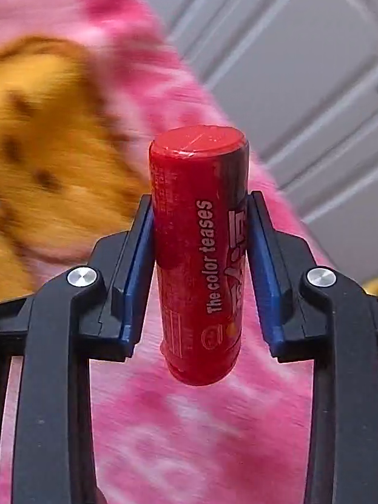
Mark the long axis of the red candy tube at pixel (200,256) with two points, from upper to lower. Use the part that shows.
(198,125) and (201,385)
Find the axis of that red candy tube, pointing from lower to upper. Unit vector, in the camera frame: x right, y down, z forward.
(-0.02, -0.85, -0.53)
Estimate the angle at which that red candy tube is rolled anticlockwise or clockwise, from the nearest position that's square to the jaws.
Anticlockwise by 1 degree
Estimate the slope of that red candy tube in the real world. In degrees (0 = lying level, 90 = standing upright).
43 degrees
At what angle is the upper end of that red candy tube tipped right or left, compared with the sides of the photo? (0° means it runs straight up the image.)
Left by 1 degree
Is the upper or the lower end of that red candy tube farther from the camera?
Lower
